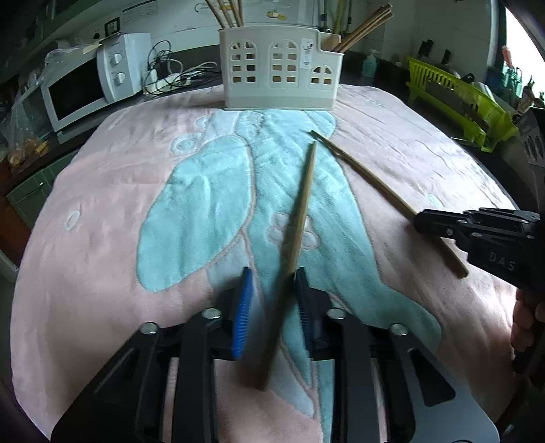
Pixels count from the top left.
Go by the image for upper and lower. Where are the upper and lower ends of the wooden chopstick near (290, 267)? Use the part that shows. (313, 141) and (260, 389)
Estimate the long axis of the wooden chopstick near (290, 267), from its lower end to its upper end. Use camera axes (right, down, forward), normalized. (0.23, -0.76, 0.60)
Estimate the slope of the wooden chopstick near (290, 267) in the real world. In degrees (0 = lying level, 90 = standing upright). 1 degree
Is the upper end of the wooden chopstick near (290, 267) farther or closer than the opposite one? farther
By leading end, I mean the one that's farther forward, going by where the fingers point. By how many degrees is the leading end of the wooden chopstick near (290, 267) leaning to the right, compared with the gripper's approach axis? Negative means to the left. 16
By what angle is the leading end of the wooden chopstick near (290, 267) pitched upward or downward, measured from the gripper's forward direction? 36 degrees up
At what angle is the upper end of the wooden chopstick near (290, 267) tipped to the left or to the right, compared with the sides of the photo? 12 degrees right
